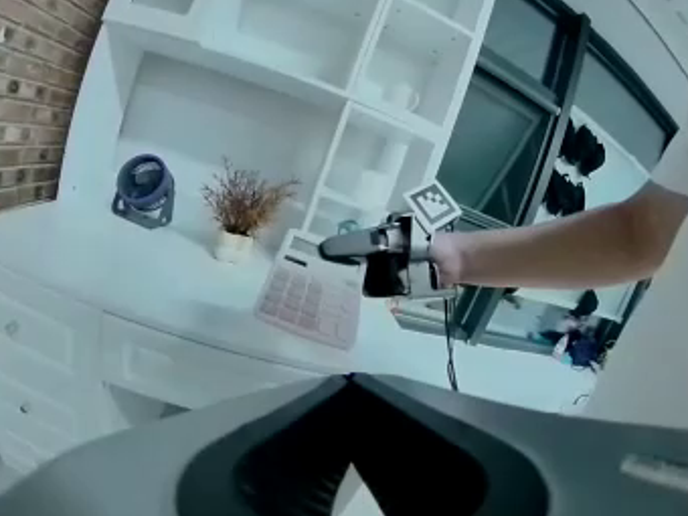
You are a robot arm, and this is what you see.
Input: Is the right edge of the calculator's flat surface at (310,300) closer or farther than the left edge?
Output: farther
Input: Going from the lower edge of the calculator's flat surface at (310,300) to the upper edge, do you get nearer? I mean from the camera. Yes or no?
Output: no
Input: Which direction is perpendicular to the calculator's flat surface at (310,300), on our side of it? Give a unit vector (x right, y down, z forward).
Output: [0.30, -0.64, -0.71]
